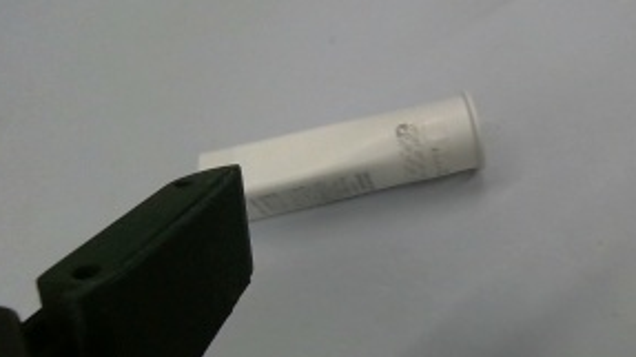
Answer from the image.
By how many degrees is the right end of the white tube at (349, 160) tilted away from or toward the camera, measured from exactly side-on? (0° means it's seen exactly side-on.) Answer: toward the camera by 12 degrees
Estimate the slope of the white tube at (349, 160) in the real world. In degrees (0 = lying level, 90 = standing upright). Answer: 4 degrees
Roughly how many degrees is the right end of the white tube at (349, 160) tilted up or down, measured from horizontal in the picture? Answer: up by 13 degrees
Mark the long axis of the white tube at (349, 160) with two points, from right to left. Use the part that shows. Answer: (479, 130) and (206, 193)
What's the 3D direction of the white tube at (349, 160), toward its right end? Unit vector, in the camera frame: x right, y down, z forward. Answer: [0.94, -0.22, -0.25]
